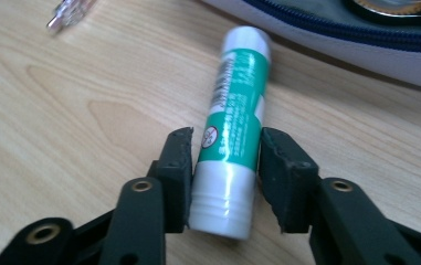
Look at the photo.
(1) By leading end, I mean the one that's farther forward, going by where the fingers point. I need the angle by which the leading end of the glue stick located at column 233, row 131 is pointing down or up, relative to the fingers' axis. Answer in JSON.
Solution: {"direction": "up", "degrees": 49}
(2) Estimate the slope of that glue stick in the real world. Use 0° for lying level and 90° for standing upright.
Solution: 0°
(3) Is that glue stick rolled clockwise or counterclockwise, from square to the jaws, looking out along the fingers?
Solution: Clockwise
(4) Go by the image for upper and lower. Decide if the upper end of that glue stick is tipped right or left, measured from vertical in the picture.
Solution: Right
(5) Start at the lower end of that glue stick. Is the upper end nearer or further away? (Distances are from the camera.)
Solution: Further away
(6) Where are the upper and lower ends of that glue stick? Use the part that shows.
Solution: column 250, row 27 and column 216, row 234
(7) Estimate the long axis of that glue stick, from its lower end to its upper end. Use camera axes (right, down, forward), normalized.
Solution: x=0.18, y=-0.90, z=0.39
